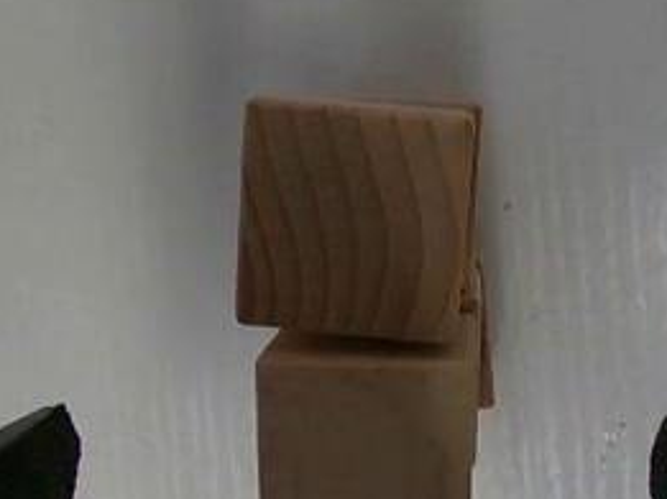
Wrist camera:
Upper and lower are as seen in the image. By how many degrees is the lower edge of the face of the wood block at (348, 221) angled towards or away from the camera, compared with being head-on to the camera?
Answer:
7 deg away from the camera
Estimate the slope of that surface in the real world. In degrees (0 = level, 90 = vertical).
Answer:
2 deg
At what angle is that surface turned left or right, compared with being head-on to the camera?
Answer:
6 deg left
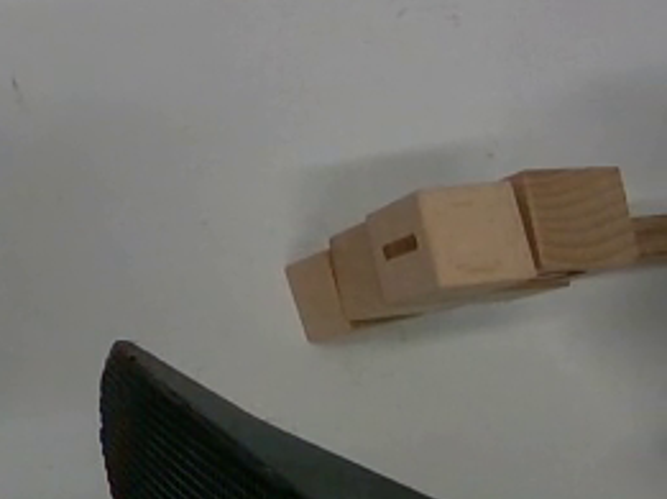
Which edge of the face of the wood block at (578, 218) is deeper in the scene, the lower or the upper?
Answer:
the upper edge
